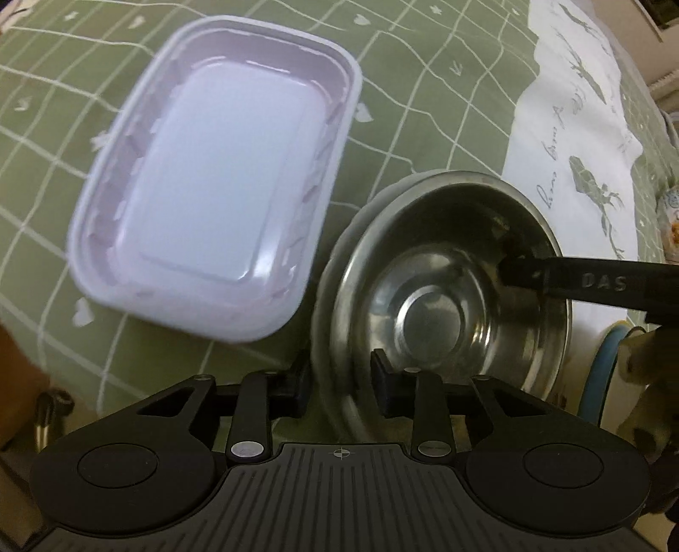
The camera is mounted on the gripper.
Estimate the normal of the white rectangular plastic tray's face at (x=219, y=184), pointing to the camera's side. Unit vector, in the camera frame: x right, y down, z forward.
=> (0.29, -0.06, -0.96)
